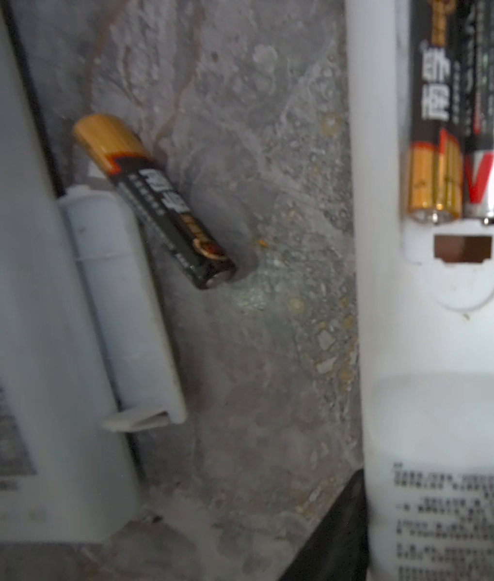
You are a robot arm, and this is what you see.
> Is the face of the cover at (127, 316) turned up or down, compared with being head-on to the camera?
Down.
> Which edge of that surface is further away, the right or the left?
The left edge.
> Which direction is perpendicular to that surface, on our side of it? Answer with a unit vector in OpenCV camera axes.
[-0.57, 0.20, -0.80]
